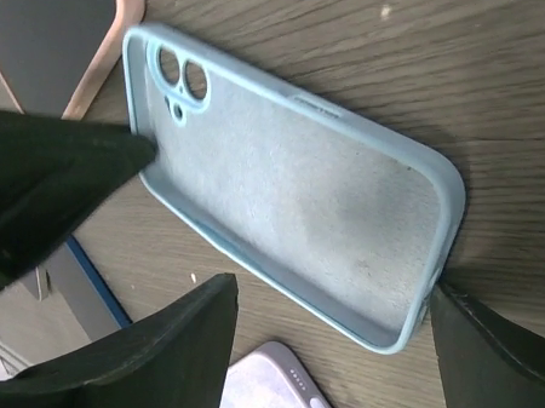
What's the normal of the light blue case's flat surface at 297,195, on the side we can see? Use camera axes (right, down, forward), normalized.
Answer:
[-0.71, 0.35, -0.61]
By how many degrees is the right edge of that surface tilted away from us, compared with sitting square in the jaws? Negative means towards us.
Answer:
-38
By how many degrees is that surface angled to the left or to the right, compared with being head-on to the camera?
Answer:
To the left by 46°
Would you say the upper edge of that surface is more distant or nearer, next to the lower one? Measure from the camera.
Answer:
Nearer
